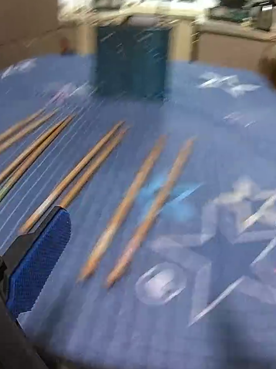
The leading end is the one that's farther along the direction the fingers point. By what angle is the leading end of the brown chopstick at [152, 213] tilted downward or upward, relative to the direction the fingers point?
upward by 11 degrees
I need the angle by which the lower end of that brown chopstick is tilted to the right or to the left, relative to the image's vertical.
to the left by 29 degrees
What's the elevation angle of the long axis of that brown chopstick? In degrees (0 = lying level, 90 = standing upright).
0 degrees
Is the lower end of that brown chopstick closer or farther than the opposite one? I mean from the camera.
closer
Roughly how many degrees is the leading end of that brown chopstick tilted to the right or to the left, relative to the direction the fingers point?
to the right by 18 degrees
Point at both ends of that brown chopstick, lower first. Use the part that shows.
[109, 287] and [193, 137]
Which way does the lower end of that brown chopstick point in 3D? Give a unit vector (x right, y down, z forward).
(-0.41, 0.58, -0.70)
